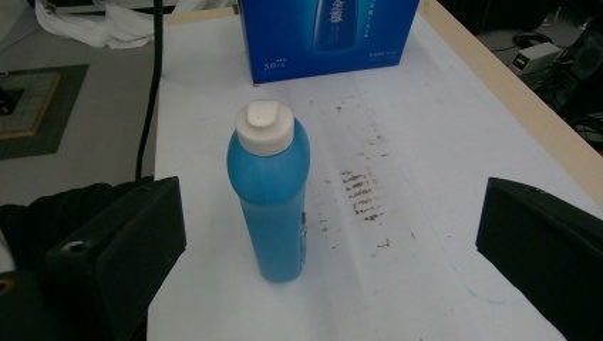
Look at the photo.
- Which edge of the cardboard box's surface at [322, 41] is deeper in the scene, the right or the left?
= right
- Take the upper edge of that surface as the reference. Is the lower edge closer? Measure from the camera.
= no
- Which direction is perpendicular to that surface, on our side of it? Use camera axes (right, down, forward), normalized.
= x=0.23, y=0.78, z=-0.58
